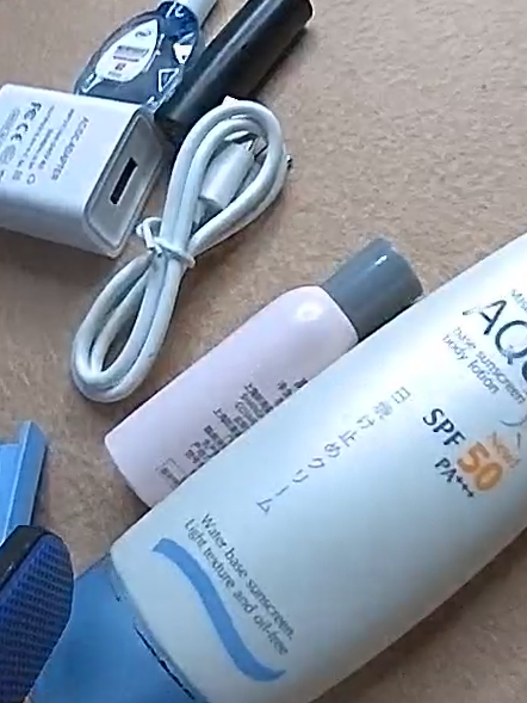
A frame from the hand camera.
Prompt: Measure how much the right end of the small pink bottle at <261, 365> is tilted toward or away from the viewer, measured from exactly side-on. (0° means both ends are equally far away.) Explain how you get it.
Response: Ends: right <404, 258>; left <120, 472>
Axis, left to right (right, down, forward): (0.80, -0.60, 0.06)
Result: Away by 3 deg.

